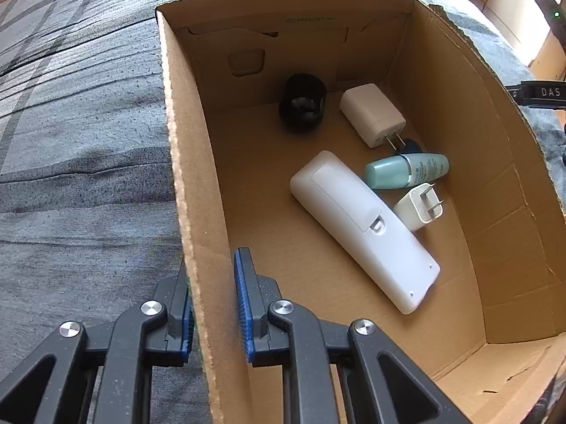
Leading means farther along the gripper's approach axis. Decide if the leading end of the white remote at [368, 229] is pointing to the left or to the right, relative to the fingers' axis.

to the left

